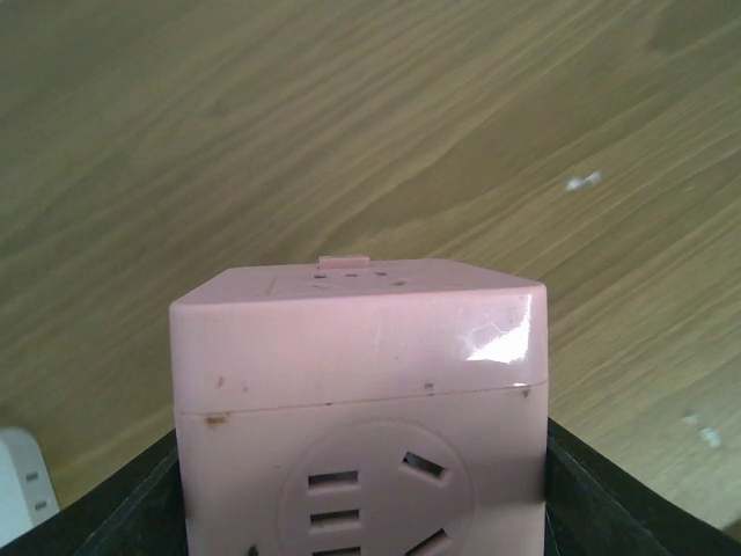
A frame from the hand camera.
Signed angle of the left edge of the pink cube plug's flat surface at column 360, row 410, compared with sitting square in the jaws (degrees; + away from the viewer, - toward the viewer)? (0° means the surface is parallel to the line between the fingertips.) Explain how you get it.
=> Normal (right, down, forward): x=0.12, y=0.05, z=-0.99
Line between the fingertips: x=1.00, y=-0.01, z=0.00
Result: -7
